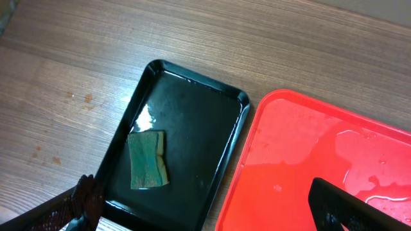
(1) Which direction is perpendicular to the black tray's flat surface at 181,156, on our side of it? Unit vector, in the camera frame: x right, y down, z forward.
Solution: [-0.02, -0.15, -0.99]
